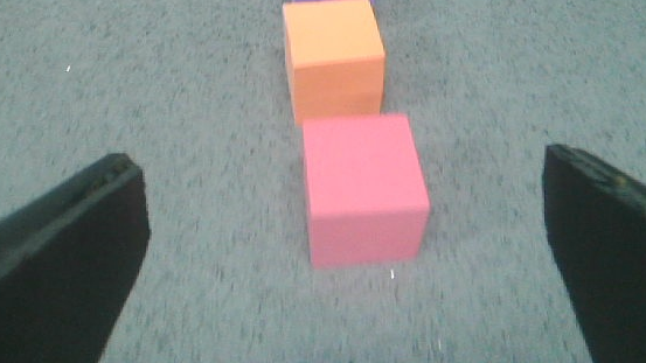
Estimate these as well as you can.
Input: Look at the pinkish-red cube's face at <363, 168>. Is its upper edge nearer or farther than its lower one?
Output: farther
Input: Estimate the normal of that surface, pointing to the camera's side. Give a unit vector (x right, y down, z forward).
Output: (0.02, -0.54, -0.84)
